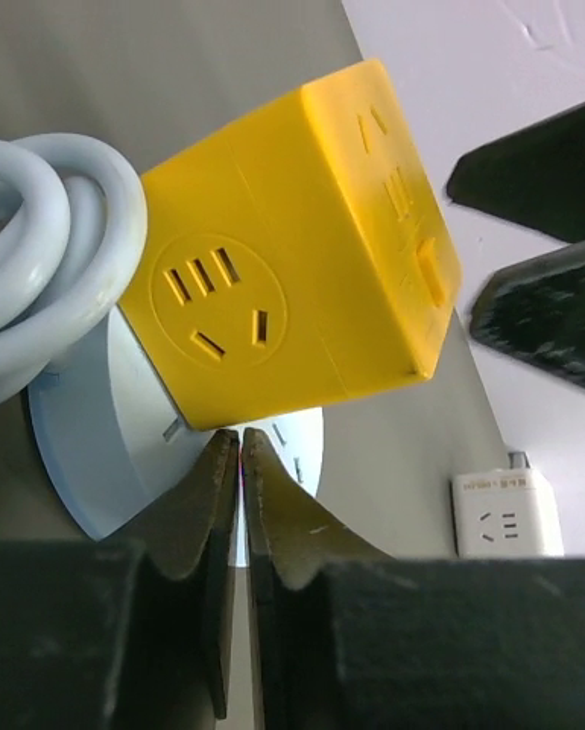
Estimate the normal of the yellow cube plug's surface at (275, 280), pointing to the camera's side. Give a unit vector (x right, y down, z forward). (-0.34, 0.48, -0.81)
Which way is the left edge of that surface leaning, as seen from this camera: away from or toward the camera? away
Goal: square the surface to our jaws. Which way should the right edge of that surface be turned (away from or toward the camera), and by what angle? turn it away from the camera by 23°
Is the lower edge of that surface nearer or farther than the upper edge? farther
